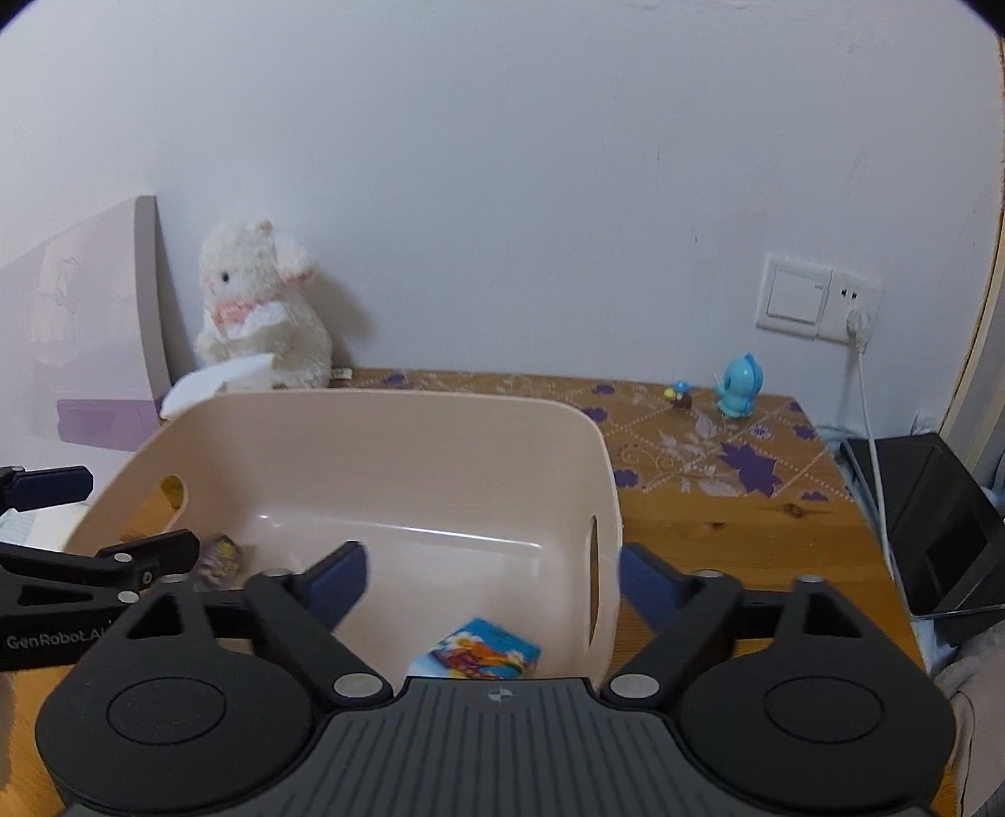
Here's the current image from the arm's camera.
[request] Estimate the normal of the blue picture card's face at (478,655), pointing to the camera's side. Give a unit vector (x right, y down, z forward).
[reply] (0.09, -0.89, -0.44)
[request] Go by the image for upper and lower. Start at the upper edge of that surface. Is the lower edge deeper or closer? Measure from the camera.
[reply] Closer.
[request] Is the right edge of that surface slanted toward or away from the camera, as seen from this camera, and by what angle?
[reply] 4° away.
